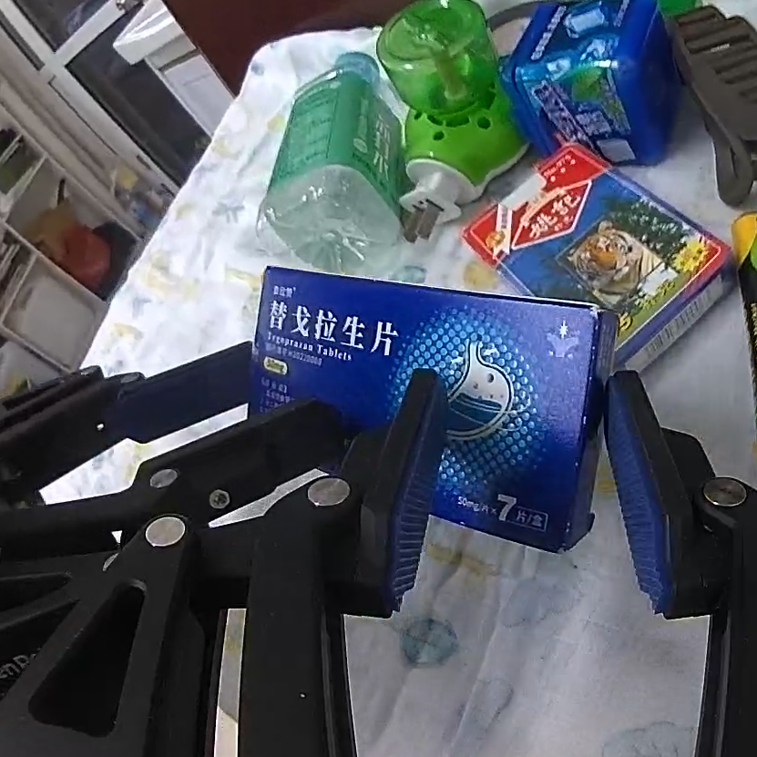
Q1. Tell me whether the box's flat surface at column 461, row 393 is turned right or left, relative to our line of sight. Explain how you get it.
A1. Normal (right, down, forward): x=-0.63, y=0.01, z=-0.78
Result: Left.

